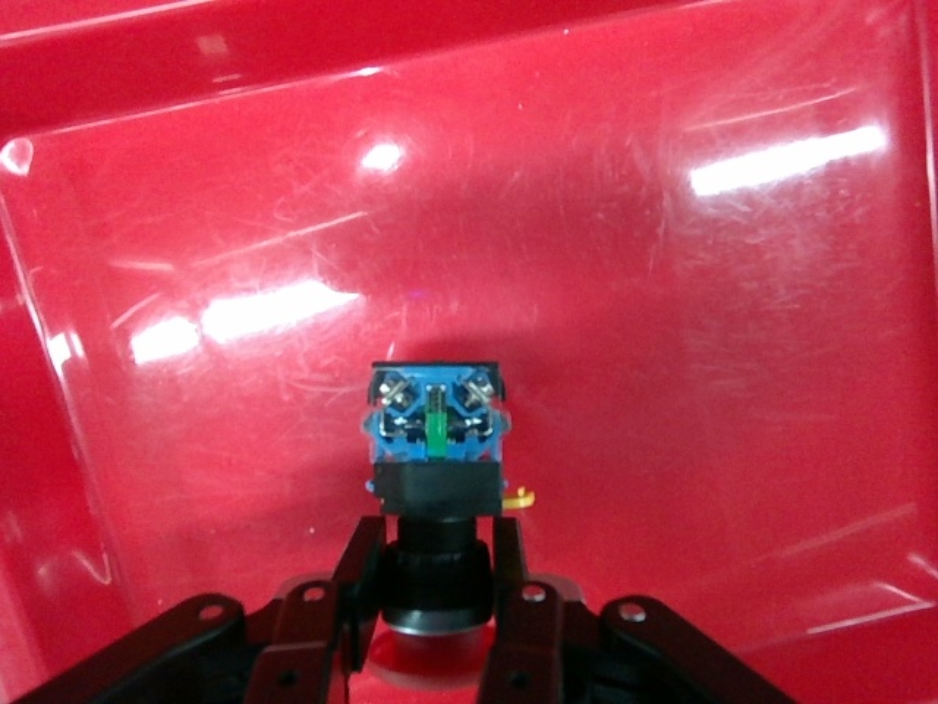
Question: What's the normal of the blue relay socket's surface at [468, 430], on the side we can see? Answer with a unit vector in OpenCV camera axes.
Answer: [0.04, -0.20, -0.98]

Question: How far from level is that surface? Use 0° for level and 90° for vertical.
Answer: 19 deg

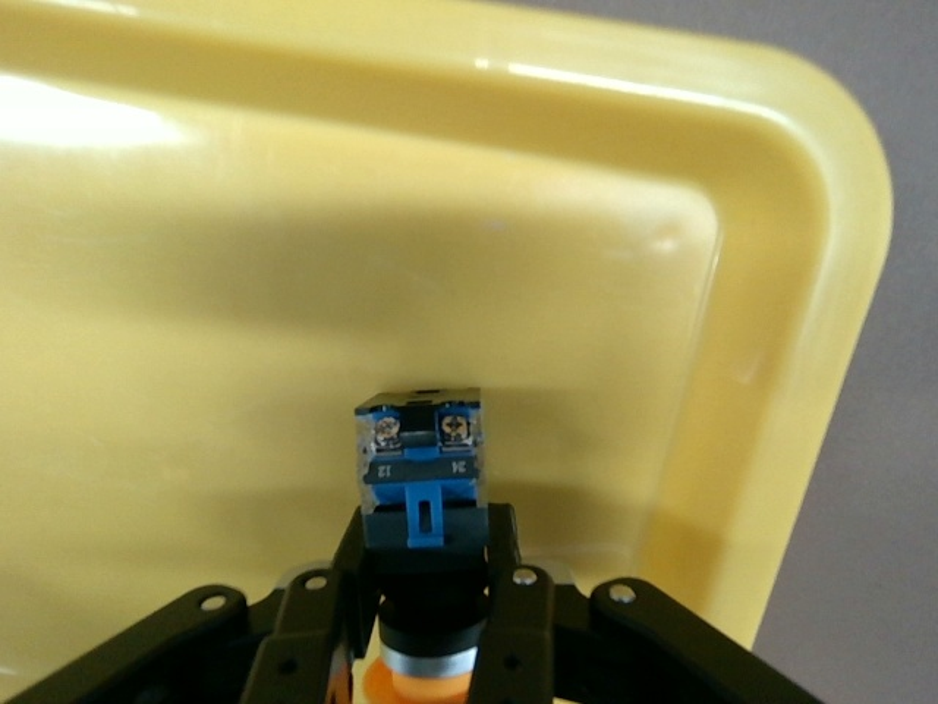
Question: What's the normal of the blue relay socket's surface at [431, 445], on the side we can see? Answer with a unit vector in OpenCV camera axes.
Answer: [0.03, -0.08, -1.00]

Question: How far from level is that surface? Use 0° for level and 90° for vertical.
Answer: 17 deg

